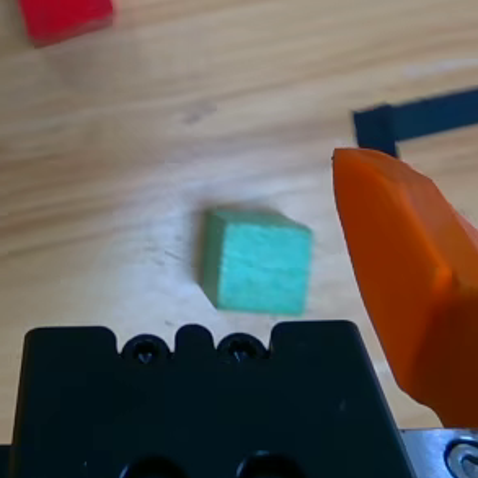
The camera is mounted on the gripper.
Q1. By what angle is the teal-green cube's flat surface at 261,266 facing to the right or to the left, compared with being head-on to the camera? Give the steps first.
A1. Normal (right, down, forward): (0.23, 0.15, -0.96)
Result: Right by 15°

